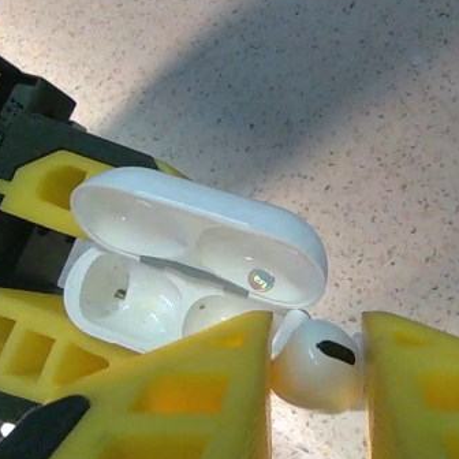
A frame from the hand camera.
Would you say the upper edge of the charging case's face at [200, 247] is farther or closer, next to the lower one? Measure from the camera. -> Closer.
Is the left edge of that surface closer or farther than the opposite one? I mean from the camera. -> Farther.
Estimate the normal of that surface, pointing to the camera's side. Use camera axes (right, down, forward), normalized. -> [-0.37, 0.63, -0.69]
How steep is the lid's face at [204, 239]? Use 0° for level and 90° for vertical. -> 50 degrees.
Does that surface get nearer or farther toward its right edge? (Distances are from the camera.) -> Nearer.
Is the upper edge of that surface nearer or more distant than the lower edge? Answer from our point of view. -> Nearer.
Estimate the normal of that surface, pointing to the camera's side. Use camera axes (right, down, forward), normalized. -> [-0.36, 0.65, -0.67]
